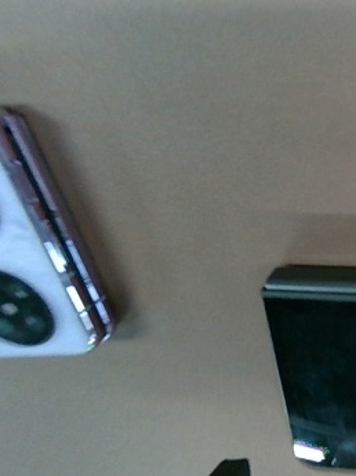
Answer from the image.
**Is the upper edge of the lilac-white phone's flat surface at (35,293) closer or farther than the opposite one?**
Closer.

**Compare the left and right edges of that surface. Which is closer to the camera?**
The right edge.

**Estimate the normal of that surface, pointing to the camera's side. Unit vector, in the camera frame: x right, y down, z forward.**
x=-0.40, y=0.43, z=-0.81

